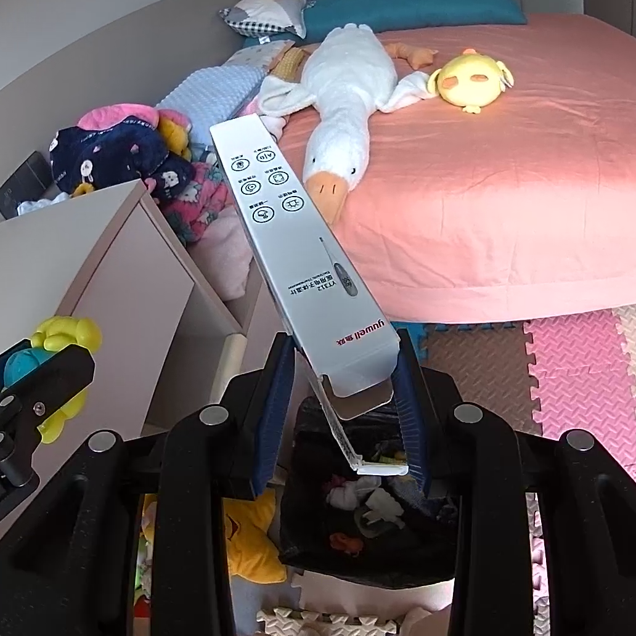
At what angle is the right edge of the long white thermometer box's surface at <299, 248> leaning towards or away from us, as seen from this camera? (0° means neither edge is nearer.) 7 degrees towards
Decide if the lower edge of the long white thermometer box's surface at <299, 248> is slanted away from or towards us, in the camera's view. towards
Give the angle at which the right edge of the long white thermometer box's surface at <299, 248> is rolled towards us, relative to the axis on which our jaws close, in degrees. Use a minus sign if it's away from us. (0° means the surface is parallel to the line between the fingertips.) 1
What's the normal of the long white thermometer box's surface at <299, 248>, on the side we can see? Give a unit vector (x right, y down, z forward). x=-0.06, y=-0.47, z=-0.88
